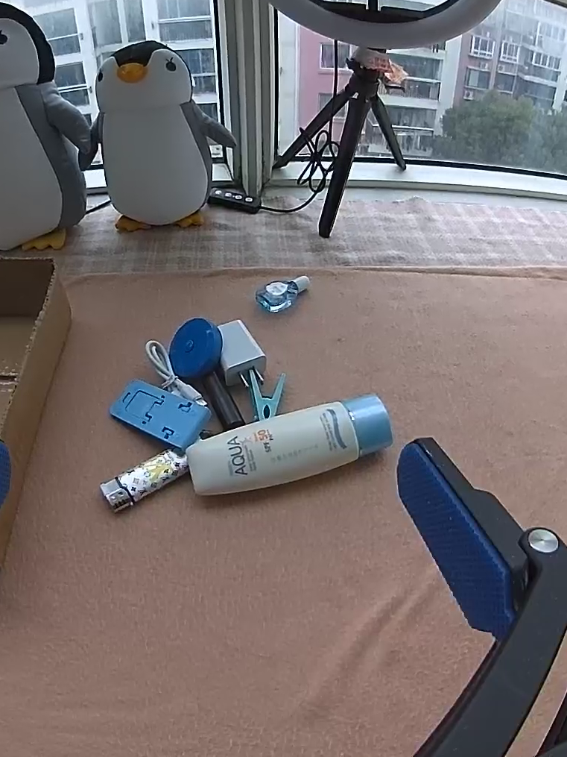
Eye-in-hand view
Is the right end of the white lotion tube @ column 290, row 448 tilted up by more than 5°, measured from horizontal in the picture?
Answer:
yep
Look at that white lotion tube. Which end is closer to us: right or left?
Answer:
the left end
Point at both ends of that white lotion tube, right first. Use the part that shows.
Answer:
column 388, row 417 and column 190, row 474
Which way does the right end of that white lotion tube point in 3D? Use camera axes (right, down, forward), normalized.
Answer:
[0.95, -0.24, 0.20]
